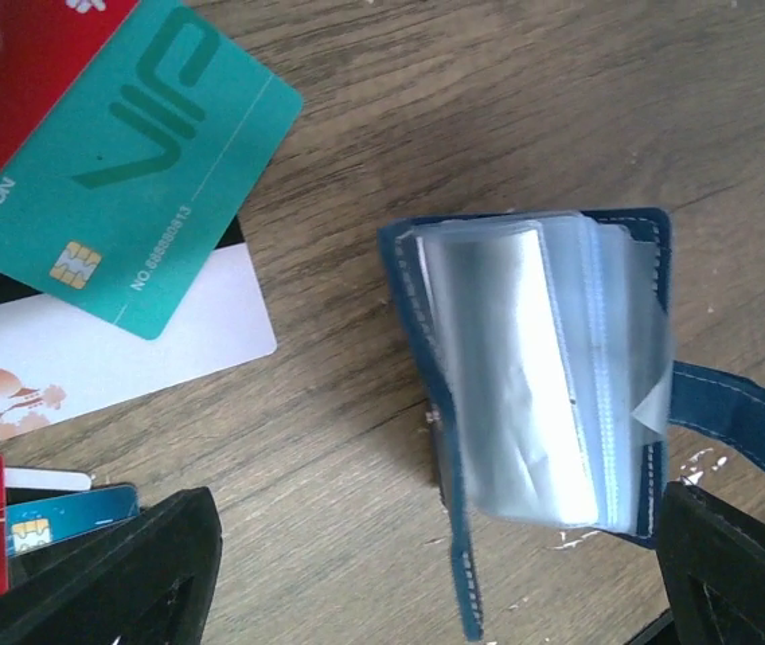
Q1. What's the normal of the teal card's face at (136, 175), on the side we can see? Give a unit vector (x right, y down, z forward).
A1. (0.33, 0.17, -0.93)

